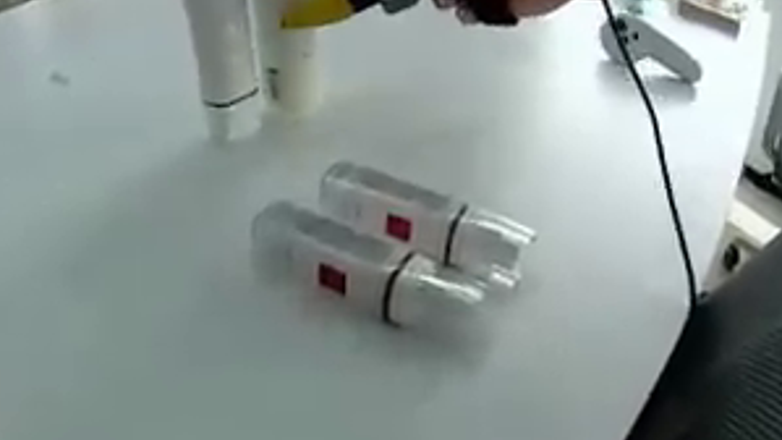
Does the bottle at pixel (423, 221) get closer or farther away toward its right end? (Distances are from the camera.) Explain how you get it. Ends: right (524, 263); left (320, 183)
Axis, left to right (right, down, forward): (0.88, 0.33, -0.34)
Result: Closer.
